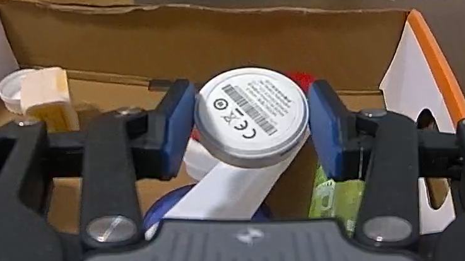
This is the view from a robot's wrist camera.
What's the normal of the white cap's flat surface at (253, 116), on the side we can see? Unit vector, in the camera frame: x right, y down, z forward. [0.09, -0.65, -0.76]
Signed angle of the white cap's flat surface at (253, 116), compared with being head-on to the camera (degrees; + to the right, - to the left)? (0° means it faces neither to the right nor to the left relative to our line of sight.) 9
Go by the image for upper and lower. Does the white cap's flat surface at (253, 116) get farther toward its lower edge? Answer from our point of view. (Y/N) N
